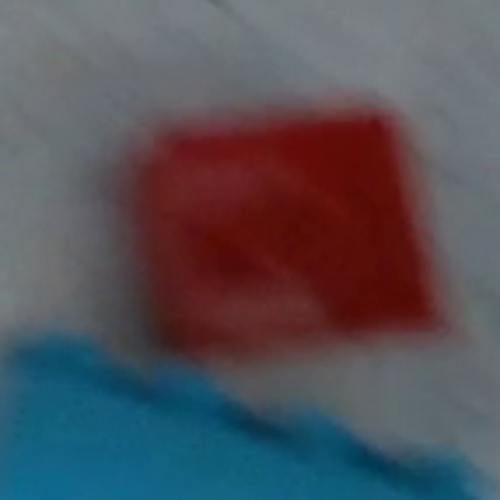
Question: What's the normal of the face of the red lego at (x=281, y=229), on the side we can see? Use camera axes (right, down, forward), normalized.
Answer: [0.17, -0.07, -0.98]

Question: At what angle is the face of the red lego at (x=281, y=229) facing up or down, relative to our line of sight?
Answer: up by 5 degrees

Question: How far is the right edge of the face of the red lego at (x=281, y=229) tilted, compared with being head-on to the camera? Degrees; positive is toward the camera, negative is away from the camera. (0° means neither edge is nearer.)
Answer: -11

